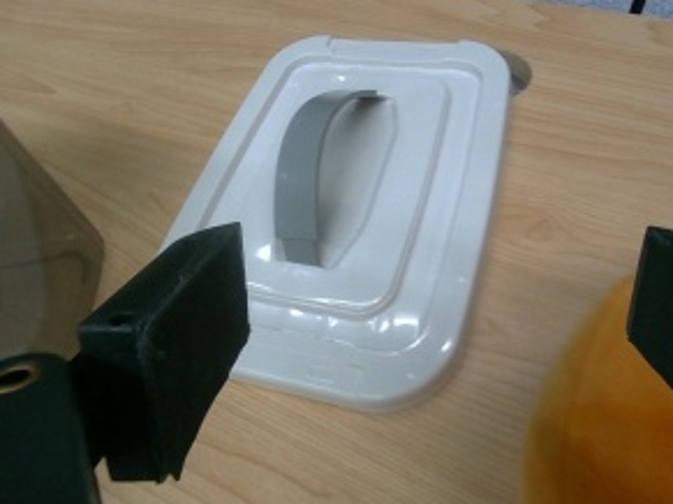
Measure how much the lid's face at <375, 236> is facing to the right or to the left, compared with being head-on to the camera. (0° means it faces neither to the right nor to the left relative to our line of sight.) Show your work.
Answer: Normal (right, down, forward): x=-0.24, y=-0.51, z=-0.83
Result: To the left by 12 deg.
